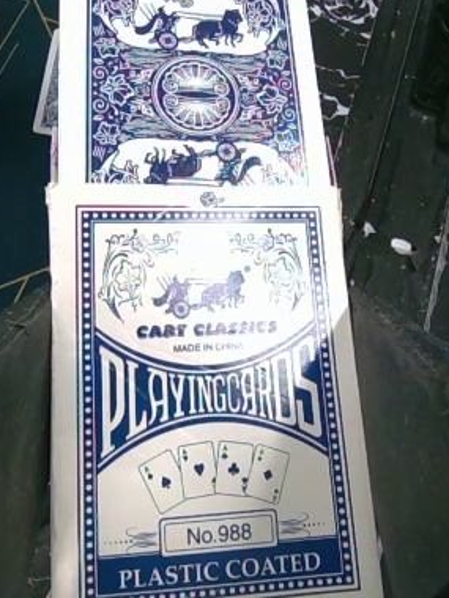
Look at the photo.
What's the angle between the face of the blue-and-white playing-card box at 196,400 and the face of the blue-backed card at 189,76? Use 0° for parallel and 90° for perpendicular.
2°.
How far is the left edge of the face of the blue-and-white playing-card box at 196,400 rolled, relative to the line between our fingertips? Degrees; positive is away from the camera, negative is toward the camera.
-10
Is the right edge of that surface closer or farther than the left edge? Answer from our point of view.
Farther.
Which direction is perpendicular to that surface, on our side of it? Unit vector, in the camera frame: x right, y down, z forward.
(0.19, -0.20, -0.96)
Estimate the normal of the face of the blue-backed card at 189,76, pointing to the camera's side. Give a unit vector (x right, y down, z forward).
(0.21, -0.22, -0.95)
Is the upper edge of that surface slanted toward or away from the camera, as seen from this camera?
Away.
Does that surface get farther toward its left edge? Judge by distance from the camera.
Nope.
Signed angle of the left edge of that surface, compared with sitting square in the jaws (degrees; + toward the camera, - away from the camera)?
11
